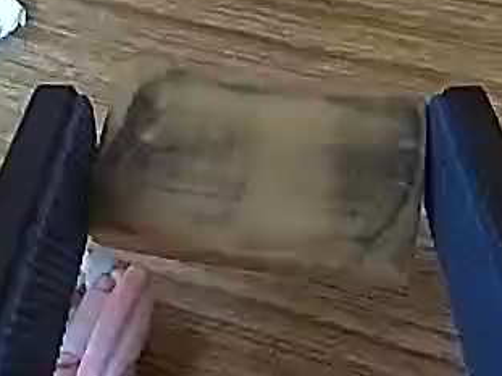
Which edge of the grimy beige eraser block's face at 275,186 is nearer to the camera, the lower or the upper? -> lower
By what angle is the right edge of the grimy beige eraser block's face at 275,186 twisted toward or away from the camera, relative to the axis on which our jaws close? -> toward by 4°
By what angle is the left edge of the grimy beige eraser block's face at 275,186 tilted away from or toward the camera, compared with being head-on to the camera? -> away by 2°
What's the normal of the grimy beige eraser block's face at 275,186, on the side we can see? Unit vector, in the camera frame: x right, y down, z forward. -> [-0.06, -0.27, -0.96]
